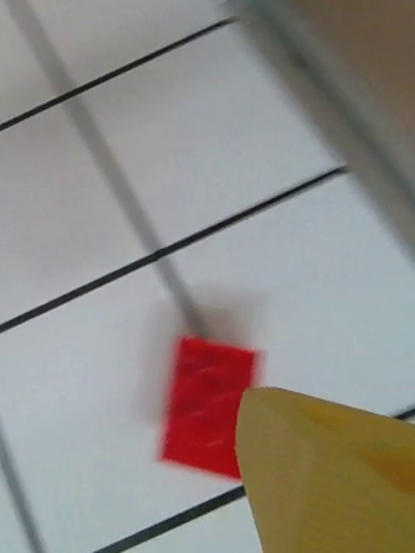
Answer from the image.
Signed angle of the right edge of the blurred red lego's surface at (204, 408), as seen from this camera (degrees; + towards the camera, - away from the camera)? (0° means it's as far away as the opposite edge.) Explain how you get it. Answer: Normal (right, down, forward): [0.12, -0.27, -0.95]
Result: -7
